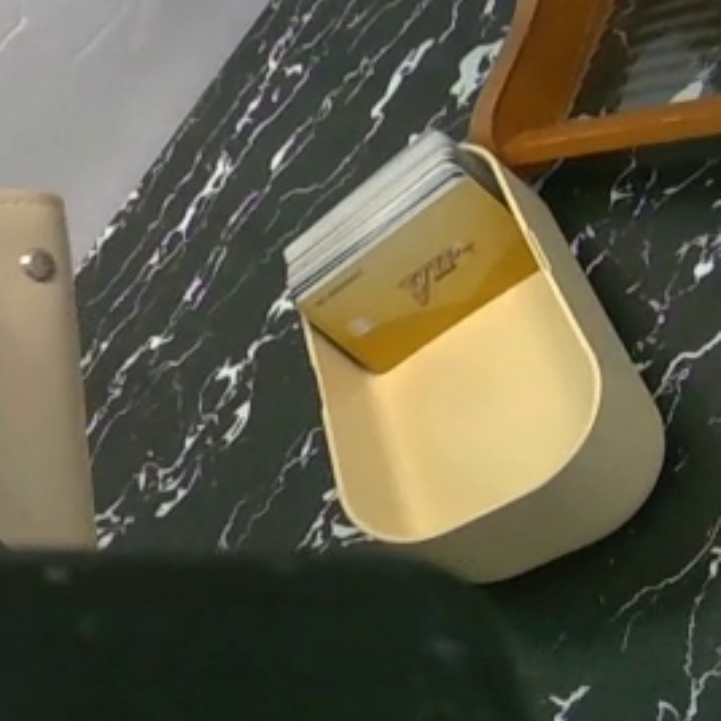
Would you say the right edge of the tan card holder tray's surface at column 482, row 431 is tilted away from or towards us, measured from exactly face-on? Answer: towards
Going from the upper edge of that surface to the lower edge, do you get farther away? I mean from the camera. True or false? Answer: false
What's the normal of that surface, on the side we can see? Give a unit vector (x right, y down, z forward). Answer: [-0.62, -0.50, -0.61]
